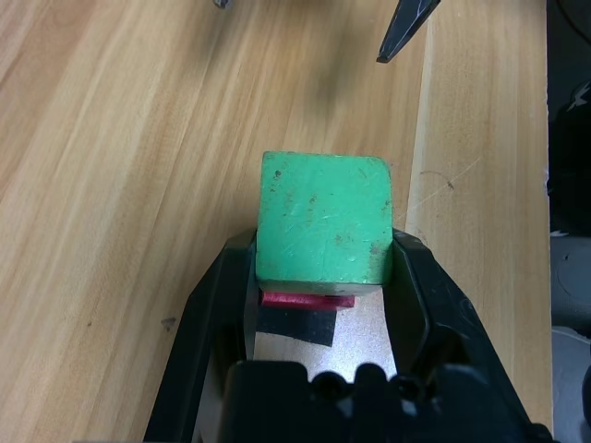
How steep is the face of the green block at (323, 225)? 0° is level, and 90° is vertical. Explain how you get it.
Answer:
Normal (right, down, forward): x=0.03, y=-0.27, z=-0.96
Up: x=0.10, y=-0.30, z=-0.95
Result: 5 degrees.
